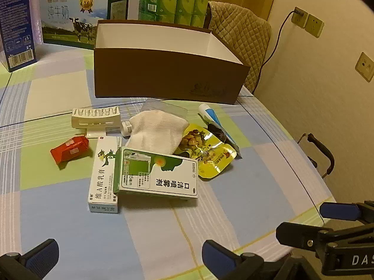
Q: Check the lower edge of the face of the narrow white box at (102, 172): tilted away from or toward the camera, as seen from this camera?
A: Toward.
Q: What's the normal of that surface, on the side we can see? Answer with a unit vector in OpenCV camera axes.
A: x=0.24, y=-0.72, z=-0.65
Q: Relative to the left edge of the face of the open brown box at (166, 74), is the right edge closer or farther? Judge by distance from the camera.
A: Farther.
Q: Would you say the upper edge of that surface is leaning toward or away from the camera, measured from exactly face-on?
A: Toward.
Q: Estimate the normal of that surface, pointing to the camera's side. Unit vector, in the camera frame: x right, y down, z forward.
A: x=0.23, y=0.72, z=-0.65
